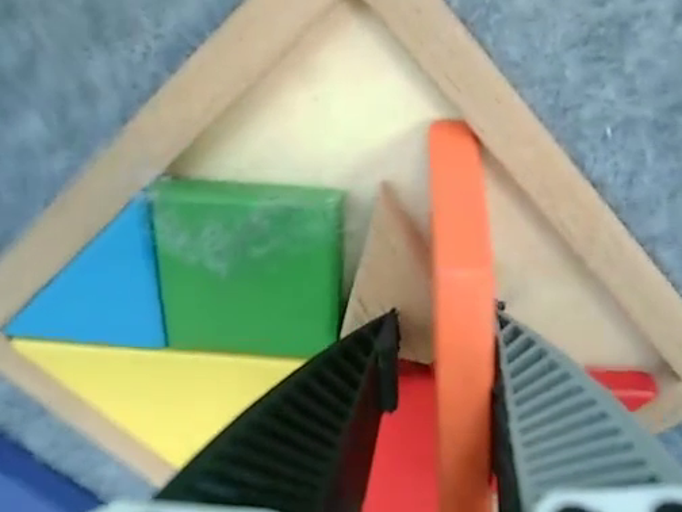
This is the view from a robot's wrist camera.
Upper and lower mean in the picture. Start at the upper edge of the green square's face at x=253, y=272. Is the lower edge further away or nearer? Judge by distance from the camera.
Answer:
further away
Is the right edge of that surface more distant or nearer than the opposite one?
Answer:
nearer
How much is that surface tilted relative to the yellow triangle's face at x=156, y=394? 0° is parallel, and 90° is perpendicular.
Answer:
2°
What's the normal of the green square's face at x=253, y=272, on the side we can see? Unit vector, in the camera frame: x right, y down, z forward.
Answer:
(-0.18, 0.41, -0.89)
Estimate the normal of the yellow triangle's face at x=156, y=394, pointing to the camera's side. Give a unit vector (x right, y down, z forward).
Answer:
(-0.19, 0.44, -0.88)
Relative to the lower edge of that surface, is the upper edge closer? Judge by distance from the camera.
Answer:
yes
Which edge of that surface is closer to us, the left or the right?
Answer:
right
